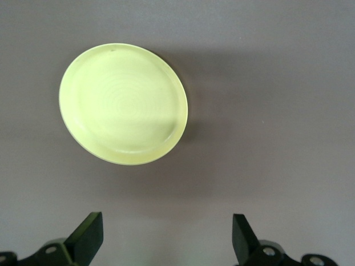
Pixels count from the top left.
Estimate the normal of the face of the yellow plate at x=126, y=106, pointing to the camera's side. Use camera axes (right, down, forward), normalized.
x=-0.02, y=0.40, z=-0.92
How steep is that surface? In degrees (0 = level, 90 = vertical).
0°
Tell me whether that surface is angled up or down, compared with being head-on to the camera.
down
